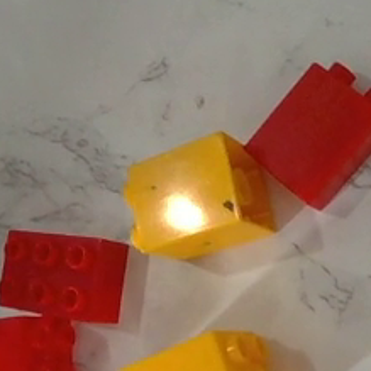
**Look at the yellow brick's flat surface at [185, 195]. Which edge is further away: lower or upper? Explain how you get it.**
Normal (right, down, forward): [-0.47, -0.19, -0.86]
Result: upper

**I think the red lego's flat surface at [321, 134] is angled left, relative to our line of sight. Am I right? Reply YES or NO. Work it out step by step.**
Normal (right, down, forward): [-0.45, -0.17, -0.88]
Result: YES

